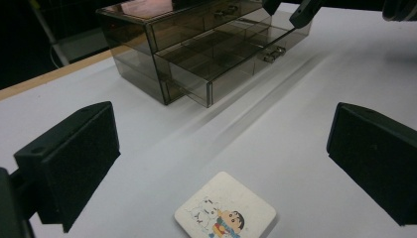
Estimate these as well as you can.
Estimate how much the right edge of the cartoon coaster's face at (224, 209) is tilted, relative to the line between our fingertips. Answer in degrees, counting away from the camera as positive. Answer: -5
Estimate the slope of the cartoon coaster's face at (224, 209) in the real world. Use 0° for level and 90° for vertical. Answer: 1 degree
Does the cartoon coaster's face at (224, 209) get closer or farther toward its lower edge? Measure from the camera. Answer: Closer
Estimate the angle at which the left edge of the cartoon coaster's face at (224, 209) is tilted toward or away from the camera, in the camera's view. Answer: Away by 1 degree
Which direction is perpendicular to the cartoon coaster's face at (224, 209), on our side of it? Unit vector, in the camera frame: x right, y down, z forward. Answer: (-0.08, -0.77, -0.64)
